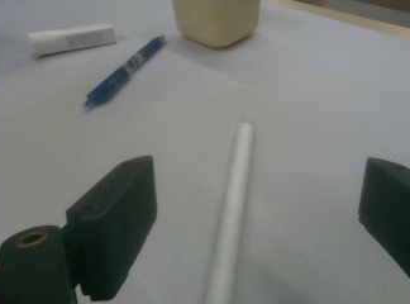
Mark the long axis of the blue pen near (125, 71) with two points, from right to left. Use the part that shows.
(164, 36) and (86, 108)

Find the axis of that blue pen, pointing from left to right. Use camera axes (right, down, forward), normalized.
[0.34, -0.69, 0.64]

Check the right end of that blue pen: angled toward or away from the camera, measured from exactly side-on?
Away

